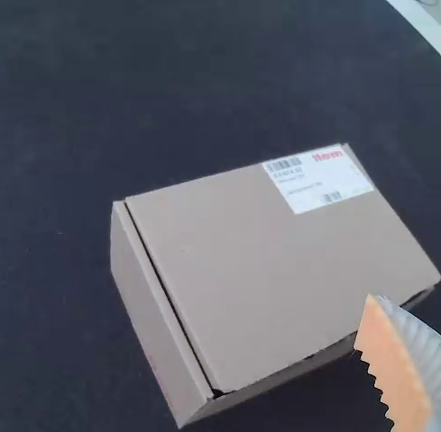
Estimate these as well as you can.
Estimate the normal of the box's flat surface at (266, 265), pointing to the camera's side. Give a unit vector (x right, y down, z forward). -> (0.19, -0.55, -0.81)
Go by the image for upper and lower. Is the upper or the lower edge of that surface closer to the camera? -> The lower edge
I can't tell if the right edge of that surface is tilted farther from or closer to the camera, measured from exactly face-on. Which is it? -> Farther from the camera
